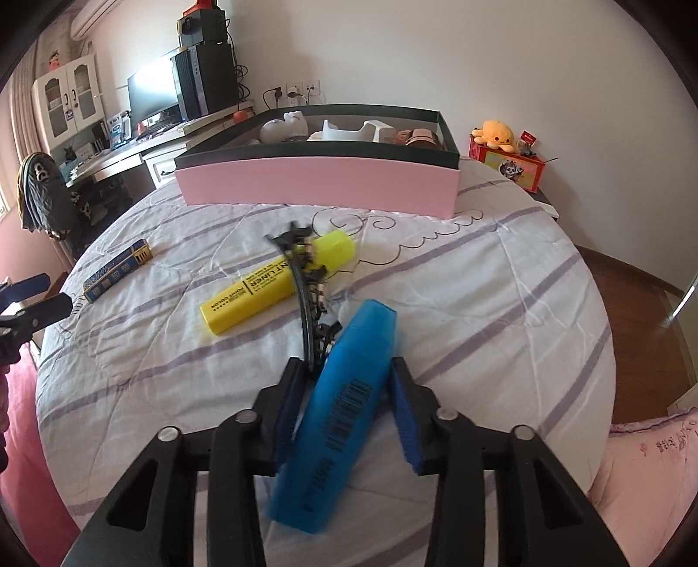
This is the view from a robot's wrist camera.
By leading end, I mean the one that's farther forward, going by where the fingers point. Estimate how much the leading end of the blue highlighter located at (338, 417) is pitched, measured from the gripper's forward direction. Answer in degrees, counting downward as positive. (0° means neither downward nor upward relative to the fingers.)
-41
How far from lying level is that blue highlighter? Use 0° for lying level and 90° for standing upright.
6 degrees
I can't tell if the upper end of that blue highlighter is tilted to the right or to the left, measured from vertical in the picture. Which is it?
Right
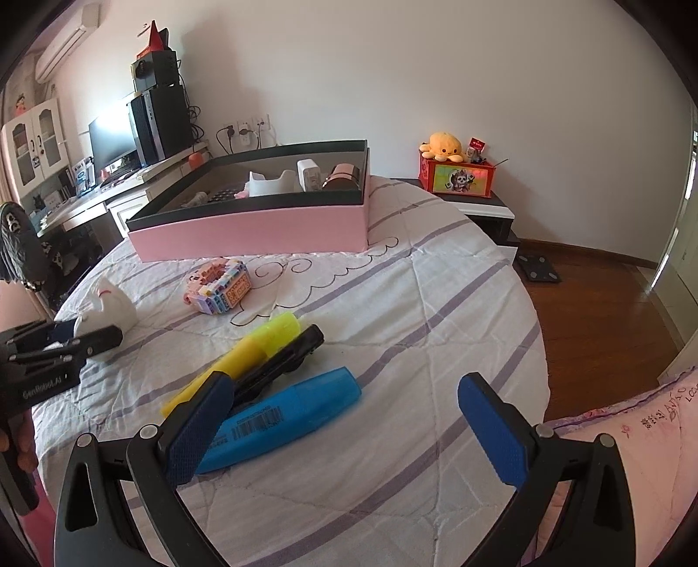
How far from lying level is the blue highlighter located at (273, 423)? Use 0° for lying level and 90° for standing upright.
5 degrees
